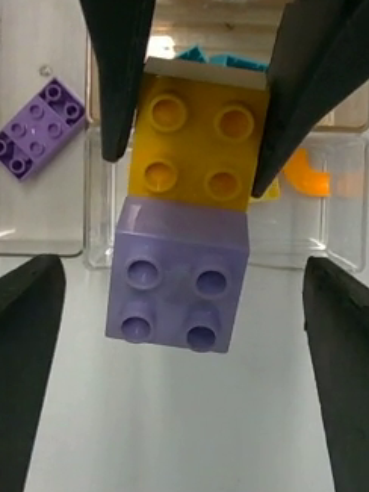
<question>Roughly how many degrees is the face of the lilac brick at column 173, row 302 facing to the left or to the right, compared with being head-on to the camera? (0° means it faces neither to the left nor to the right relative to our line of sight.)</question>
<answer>Left by 2 degrees.</answer>
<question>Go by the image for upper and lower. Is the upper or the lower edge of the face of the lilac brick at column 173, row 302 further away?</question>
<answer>Lower.</answer>
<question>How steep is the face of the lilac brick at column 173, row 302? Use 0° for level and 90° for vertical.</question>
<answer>19 degrees.</answer>
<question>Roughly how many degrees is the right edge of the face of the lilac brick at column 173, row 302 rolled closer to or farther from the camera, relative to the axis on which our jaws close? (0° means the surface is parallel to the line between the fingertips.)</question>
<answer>Farther by 1 degree.</answer>
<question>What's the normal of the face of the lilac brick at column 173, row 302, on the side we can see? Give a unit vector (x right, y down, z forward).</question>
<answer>[-0.01, 0.44, -0.90]</answer>
